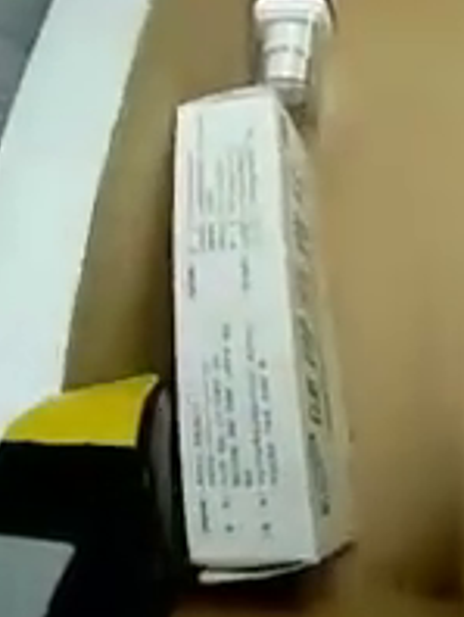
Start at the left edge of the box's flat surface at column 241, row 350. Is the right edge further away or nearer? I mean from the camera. nearer
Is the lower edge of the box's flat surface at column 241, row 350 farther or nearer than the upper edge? nearer
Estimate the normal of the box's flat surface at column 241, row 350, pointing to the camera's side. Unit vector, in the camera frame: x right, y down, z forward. [-0.27, -0.28, -0.92]
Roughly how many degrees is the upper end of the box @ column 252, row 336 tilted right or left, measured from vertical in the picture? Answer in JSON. {"direction": "left", "degrees": 4}
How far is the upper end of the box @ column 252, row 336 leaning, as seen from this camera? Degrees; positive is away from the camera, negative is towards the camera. 16
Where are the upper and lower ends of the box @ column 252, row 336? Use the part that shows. column 241, row 89 and column 275, row 578
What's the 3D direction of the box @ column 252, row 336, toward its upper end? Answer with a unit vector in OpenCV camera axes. [-0.04, -0.96, 0.29]
